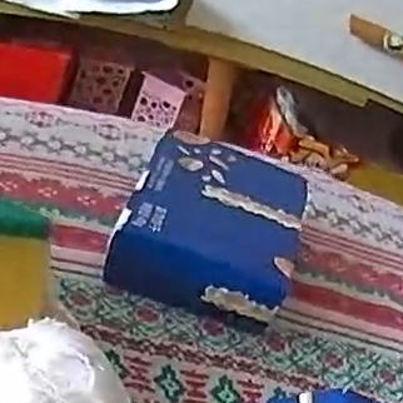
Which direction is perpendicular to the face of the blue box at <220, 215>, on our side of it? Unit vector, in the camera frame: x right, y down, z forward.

x=0.33, y=-0.81, z=-0.48

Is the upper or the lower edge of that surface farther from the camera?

Upper.

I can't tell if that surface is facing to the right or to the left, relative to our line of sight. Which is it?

Right.

